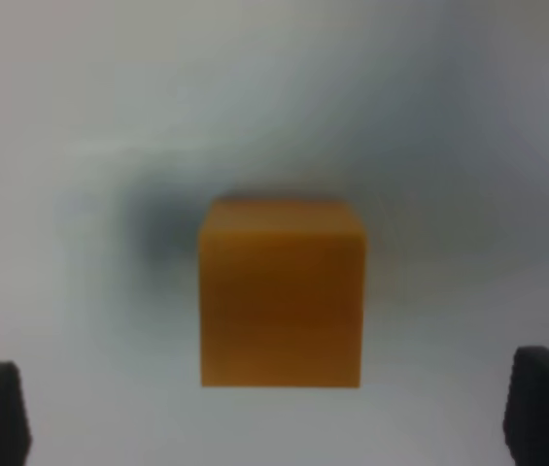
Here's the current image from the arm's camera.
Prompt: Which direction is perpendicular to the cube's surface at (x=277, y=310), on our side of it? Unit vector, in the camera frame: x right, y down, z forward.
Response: [-0.01, 0.15, -0.99]

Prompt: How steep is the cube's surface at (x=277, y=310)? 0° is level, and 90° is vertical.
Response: 1 deg

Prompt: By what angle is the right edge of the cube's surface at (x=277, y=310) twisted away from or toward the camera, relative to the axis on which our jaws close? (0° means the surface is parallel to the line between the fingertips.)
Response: toward the camera by 4 deg

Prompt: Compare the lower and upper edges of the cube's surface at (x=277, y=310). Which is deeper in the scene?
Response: the lower edge

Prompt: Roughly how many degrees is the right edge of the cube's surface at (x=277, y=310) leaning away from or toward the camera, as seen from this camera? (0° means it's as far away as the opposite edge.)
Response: 0 deg

